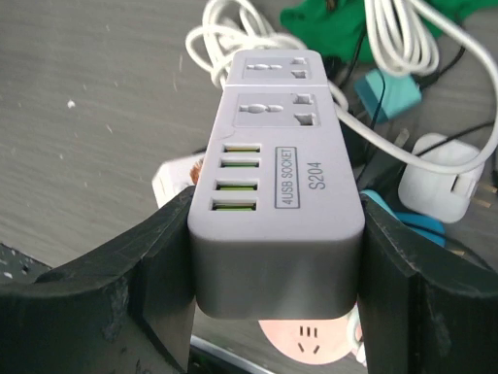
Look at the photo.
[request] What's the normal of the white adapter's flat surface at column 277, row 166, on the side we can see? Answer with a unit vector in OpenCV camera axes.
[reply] [-0.05, -0.81, -0.59]
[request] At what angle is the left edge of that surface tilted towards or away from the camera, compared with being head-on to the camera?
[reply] 2° away from the camera
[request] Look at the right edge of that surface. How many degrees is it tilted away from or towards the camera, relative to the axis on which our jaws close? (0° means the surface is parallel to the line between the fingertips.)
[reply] 0°
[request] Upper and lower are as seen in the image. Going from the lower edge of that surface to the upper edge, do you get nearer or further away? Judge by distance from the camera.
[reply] Further away
